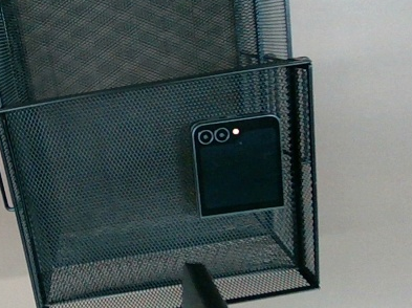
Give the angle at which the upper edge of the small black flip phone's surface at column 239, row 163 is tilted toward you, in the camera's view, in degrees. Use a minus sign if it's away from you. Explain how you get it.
Normal (right, down, forward): (0.23, 0.29, -0.93)
Result: 19
